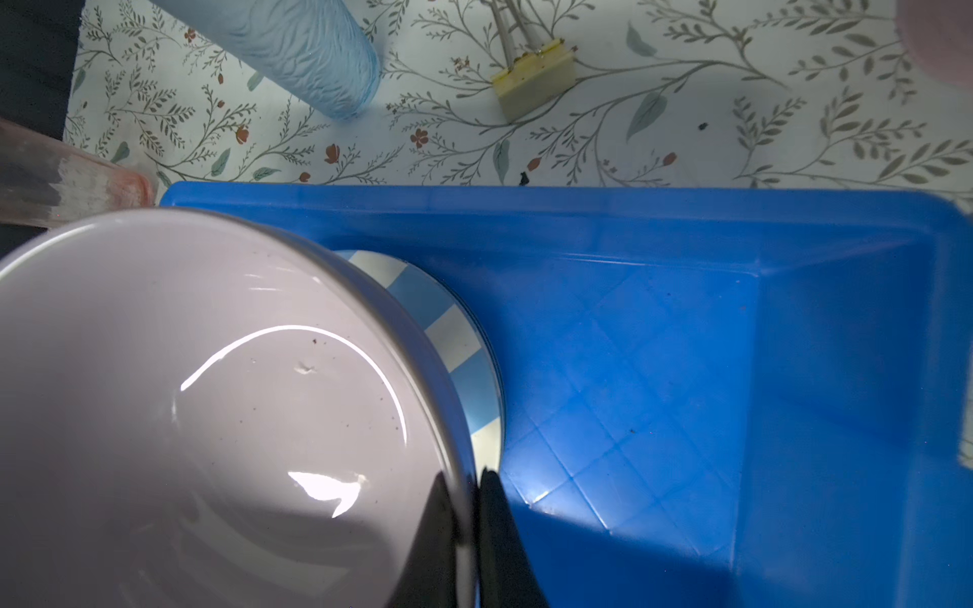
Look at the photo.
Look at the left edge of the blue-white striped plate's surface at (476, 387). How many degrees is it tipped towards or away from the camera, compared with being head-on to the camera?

Away by 15°.

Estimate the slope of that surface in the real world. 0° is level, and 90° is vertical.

1°.

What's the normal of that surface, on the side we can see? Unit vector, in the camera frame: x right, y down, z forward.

(-0.22, -0.02, -0.98)

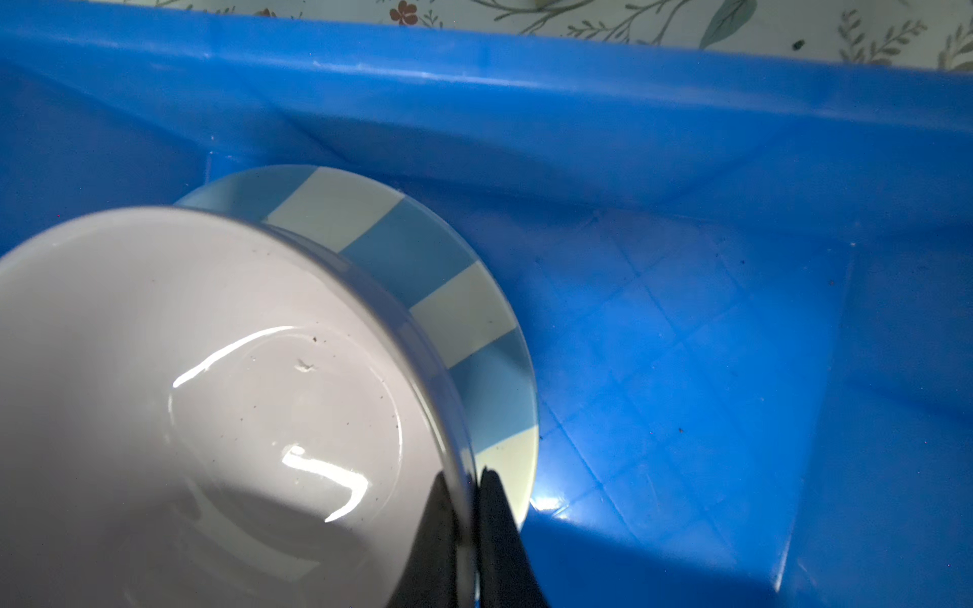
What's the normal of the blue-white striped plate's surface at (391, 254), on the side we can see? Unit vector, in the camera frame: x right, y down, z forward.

(-0.06, 0.14, -0.99)

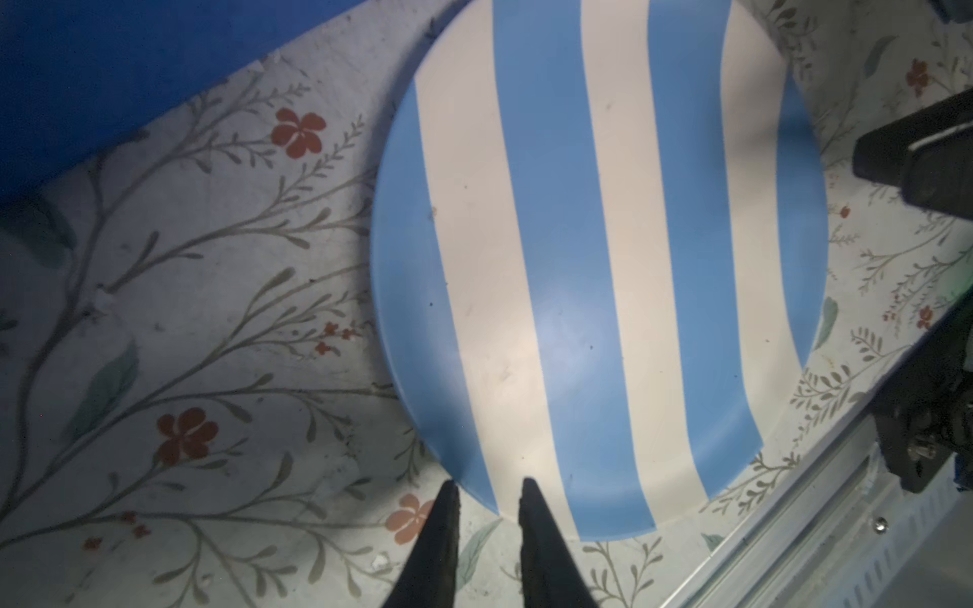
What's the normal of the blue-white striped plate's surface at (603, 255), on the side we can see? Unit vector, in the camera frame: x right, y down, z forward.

(0.30, 0.09, -0.95)

